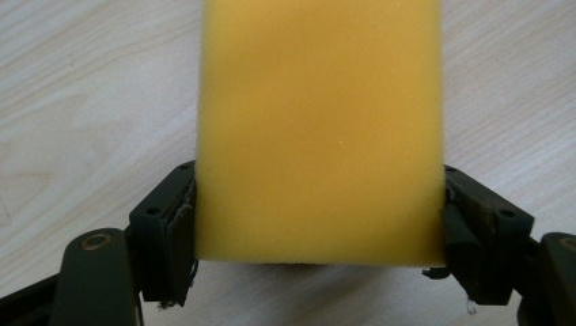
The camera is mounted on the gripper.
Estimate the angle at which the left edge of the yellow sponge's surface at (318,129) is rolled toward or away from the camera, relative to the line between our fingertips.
away by 2°

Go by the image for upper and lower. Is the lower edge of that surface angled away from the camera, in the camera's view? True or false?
false

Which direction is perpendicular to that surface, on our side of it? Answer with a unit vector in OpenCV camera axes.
x=-0.04, y=-0.07, z=-1.00

